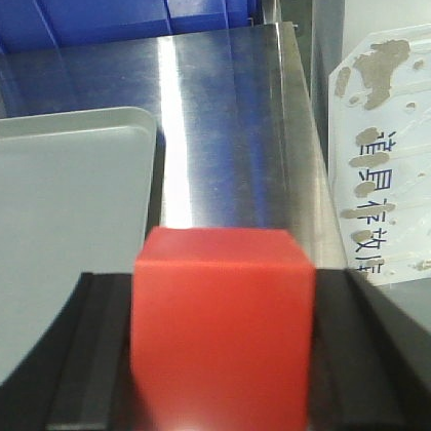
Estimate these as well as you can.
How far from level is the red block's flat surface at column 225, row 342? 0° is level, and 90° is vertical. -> 53°.
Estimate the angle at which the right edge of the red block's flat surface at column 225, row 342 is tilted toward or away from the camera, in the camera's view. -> Away from the camera by 5°.
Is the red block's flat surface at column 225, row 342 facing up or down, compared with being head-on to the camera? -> Down.
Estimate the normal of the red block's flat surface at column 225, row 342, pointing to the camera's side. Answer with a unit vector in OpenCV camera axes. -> (0.06, 0.20, -0.98)
